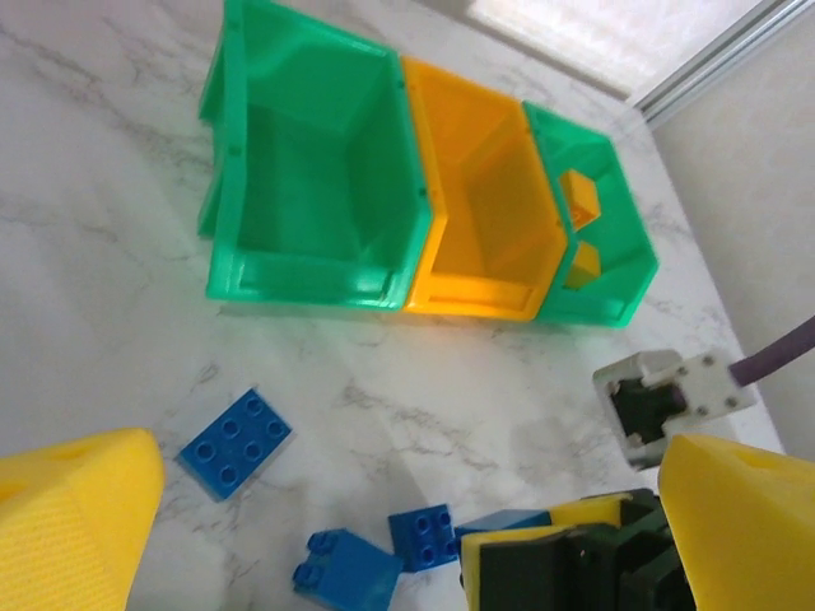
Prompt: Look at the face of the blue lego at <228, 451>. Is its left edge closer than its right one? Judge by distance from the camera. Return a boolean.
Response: true

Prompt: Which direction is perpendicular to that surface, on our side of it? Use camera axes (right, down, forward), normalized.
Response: (0.54, -0.36, -0.76)

